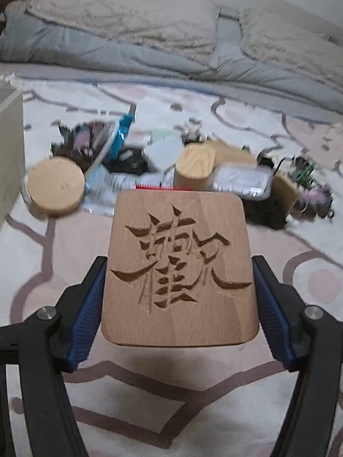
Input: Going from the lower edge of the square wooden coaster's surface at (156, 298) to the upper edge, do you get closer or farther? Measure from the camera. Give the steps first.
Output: Normal (right, down, forward): x=0.04, y=-0.49, z=-0.87
Result: Farther.
